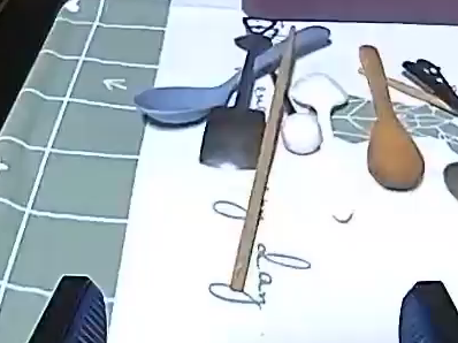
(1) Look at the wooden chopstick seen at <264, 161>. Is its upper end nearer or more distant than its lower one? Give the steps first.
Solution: Ends: upper <293, 31>; lower <235, 291>
Axis, lower to upper (right, down, forward): (0.19, -0.70, 0.69)
Result: more distant
